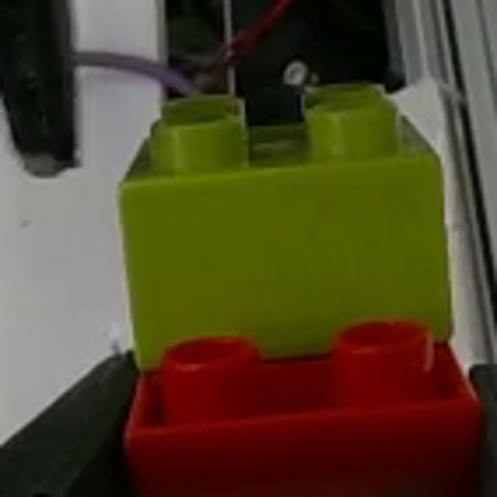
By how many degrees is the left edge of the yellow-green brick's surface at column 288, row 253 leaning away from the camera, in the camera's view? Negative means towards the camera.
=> -1
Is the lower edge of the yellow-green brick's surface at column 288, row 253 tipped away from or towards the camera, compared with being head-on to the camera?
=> Away.
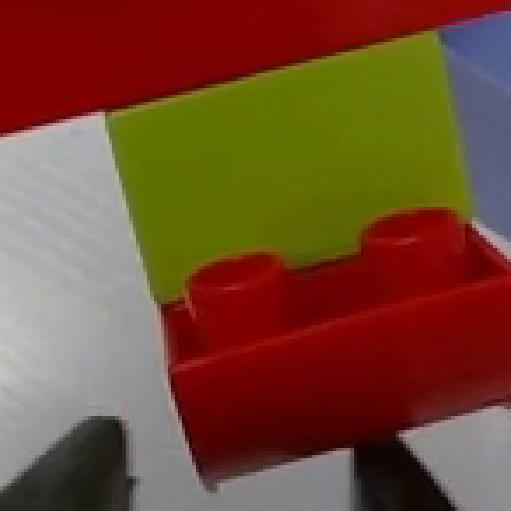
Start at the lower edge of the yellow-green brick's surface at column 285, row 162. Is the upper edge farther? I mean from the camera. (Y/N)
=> N
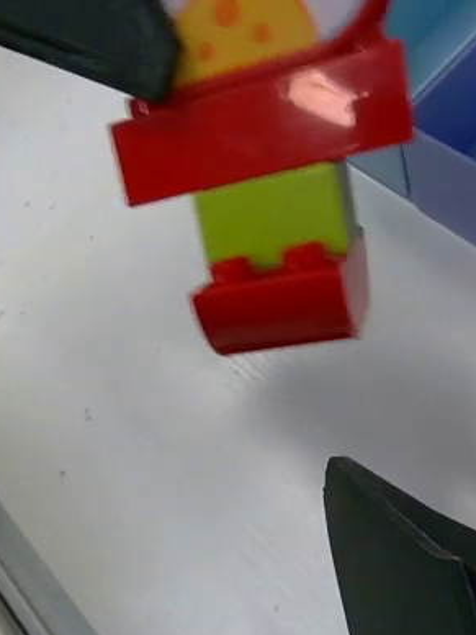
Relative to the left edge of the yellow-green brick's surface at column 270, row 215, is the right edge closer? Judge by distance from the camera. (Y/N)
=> Y
